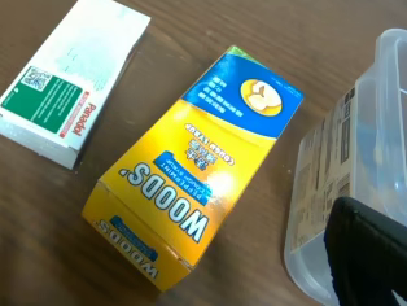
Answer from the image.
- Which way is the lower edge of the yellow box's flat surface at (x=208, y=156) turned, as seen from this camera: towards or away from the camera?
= towards the camera
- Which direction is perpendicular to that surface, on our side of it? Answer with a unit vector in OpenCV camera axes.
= (0.39, -0.48, -0.79)
